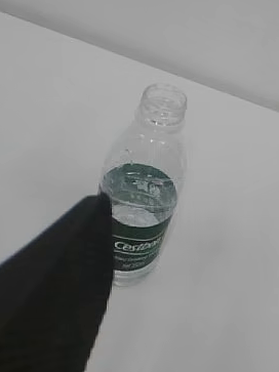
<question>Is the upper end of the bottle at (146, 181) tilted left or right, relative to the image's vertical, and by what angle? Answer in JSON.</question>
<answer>{"direction": "right", "degrees": 9}</answer>
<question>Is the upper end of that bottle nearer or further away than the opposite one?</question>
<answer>nearer</answer>
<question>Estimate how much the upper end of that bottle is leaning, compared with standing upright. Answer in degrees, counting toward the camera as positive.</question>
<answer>-13</answer>
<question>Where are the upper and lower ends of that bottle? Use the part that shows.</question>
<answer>(161, 84) and (129, 286)</answer>
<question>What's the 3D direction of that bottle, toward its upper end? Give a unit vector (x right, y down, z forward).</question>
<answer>x=0.11, y=-0.81, z=-0.57</answer>
